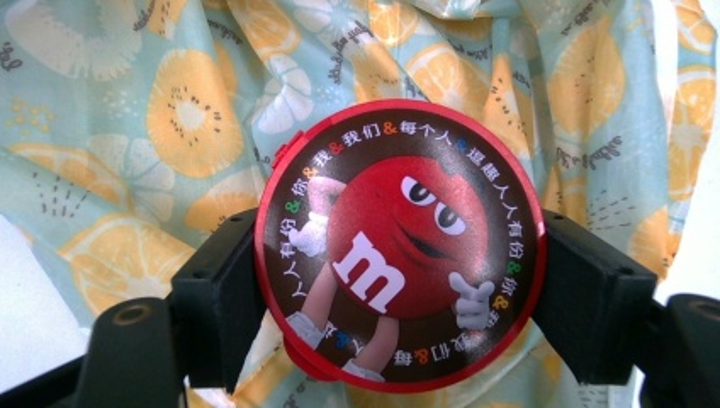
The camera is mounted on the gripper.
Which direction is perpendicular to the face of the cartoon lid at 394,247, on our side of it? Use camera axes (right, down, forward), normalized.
[0.02, 0.01, -1.00]

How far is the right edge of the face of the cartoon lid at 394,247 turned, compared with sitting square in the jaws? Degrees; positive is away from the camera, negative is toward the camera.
0

